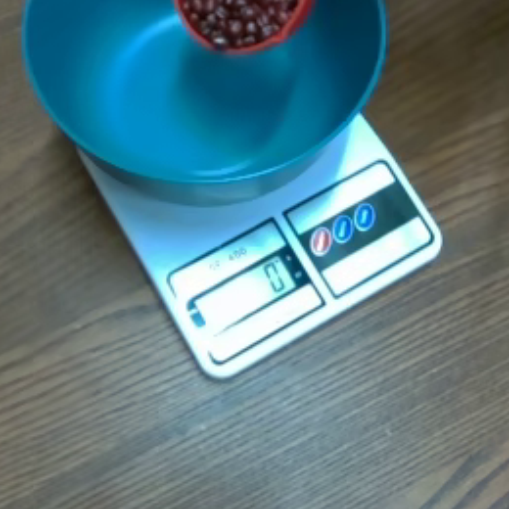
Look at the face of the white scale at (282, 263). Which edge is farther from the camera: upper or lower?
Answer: the upper edge
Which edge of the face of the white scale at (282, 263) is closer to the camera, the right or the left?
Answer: the left edge
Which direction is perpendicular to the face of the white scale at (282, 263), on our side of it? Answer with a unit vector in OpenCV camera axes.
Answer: x=0.11, y=-0.26, z=-0.96
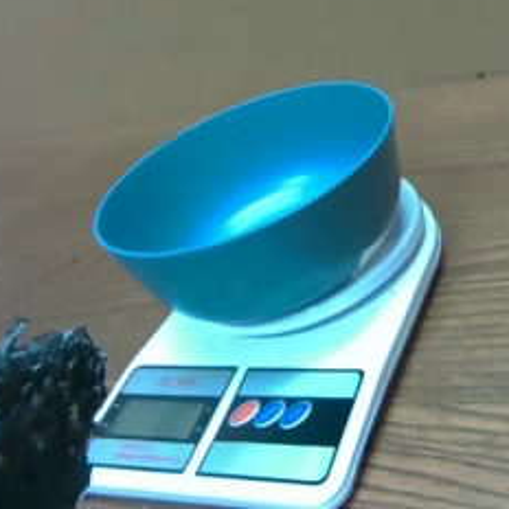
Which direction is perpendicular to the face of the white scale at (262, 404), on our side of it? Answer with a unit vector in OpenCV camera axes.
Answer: x=-0.43, y=-0.71, z=-0.56
